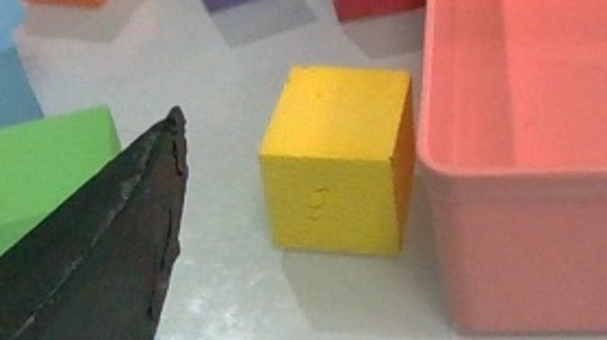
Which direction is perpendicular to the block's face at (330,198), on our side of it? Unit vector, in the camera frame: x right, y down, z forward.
x=-0.24, y=0.71, z=-0.66
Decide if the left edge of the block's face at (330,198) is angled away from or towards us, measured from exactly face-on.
Away
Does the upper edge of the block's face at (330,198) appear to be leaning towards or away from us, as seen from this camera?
Towards
